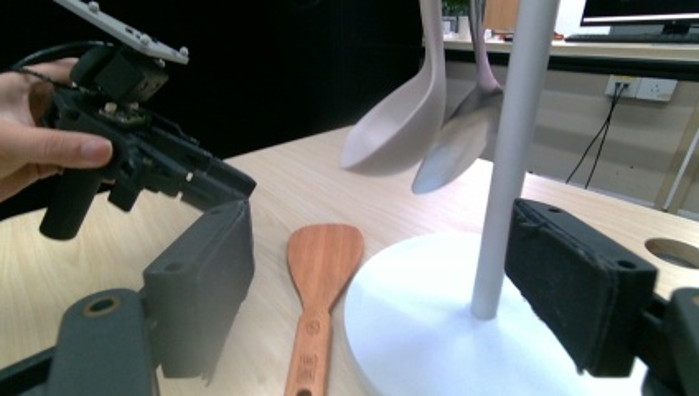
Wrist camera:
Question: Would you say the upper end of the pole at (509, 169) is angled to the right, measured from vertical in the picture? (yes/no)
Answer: Yes

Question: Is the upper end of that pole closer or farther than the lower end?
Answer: Closer

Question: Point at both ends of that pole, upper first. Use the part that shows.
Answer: (539, 0) and (480, 319)

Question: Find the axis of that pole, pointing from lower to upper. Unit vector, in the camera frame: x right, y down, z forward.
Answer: [-0.03, -0.89, -0.45]

